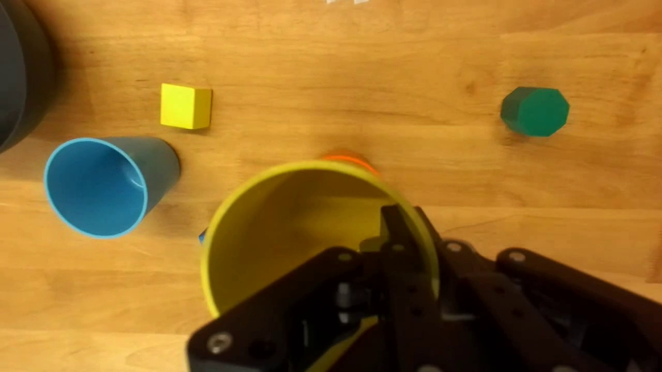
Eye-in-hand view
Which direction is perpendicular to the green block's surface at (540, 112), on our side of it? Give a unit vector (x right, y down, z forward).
[-0.09, 0.29, -0.95]

